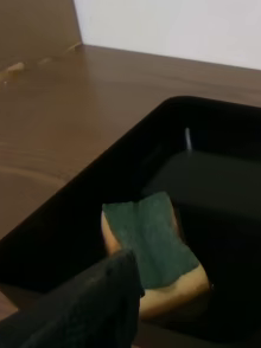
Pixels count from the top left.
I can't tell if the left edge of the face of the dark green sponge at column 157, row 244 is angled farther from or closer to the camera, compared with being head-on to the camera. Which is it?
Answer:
Farther
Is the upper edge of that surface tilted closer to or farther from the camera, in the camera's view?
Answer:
Farther
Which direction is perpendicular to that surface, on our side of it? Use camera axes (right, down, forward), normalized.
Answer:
x=-0.20, y=-0.75, z=-0.62
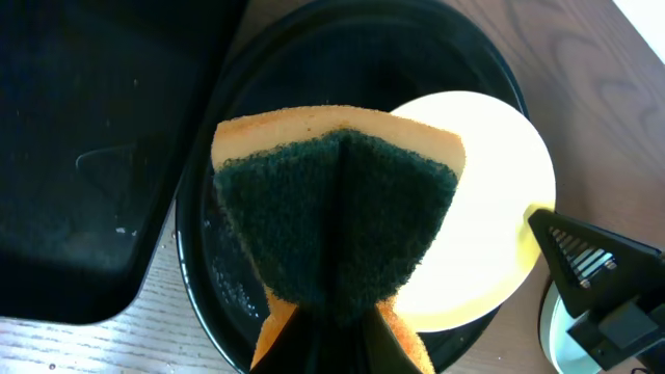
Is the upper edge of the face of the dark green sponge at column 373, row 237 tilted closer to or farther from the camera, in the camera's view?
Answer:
Closer
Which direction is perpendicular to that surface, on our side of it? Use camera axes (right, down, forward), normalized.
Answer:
x=-0.01, y=0.31, z=-0.95
